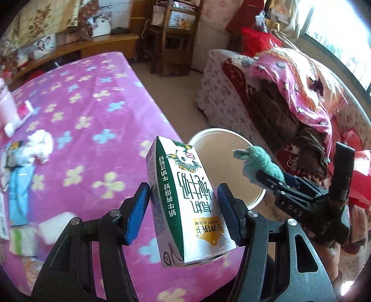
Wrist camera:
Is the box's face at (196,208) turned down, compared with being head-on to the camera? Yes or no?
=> no
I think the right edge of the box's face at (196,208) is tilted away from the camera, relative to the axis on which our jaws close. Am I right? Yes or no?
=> yes
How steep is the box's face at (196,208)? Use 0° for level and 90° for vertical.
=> 14 deg
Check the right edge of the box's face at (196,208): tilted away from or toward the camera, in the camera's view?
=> away
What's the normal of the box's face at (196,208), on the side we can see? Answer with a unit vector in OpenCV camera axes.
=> [0.44, -0.60, -0.67]
